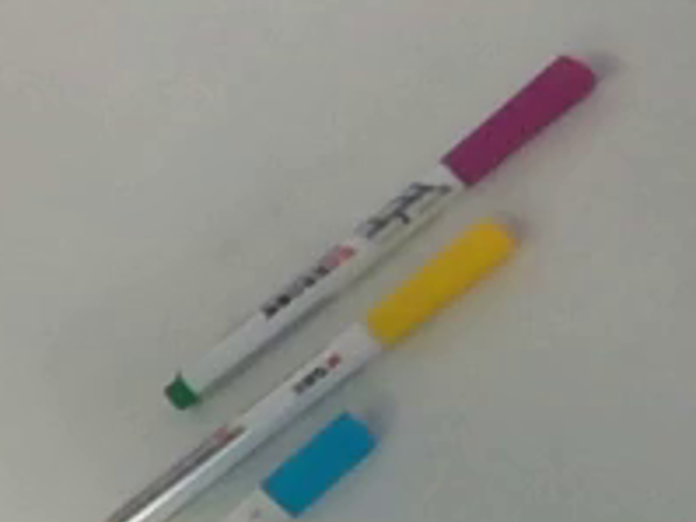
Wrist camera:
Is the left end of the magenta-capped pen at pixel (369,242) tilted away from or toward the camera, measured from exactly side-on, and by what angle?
away from the camera by 2°
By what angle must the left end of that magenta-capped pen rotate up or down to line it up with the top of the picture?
turn it up by 39°
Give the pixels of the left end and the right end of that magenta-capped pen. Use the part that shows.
(173,400) and (586,65)
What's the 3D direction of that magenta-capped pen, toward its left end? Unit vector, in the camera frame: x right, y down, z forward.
(-0.75, 0.66, 0.06)
